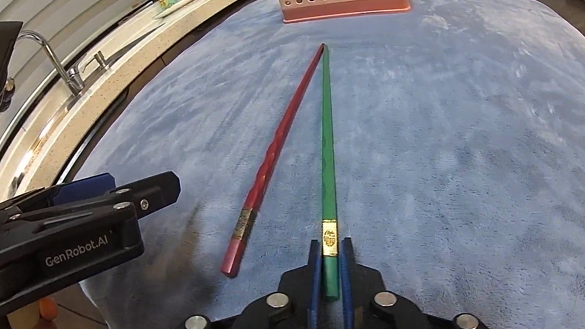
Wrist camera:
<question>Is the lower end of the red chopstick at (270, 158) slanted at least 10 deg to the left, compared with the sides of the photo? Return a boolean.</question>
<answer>True</answer>
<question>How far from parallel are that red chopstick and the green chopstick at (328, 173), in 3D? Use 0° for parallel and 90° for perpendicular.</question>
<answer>13 deg.</answer>
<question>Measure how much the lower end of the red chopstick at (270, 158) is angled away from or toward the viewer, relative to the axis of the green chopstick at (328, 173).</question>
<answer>6 deg away.</answer>
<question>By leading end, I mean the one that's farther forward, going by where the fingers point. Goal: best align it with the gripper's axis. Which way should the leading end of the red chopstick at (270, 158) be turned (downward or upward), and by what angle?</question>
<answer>Turn it 41 deg down.</answer>
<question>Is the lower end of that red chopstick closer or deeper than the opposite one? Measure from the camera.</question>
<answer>Closer.</answer>
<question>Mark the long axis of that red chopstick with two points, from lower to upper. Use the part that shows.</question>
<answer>(227, 276) and (324, 44)</answer>
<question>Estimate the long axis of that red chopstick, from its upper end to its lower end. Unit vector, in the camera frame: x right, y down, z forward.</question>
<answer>[-0.27, 0.77, -0.57]</answer>
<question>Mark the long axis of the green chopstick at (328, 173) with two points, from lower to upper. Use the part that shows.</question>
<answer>(331, 301) and (325, 45)</answer>
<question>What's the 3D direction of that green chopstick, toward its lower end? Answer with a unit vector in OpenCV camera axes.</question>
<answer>[-0.06, 0.76, -0.65]</answer>
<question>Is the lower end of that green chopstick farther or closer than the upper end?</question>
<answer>Closer.</answer>
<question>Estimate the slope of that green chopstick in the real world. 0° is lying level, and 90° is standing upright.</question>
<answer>0 deg.</answer>
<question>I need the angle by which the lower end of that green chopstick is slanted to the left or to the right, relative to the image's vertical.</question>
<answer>1 deg right.</answer>
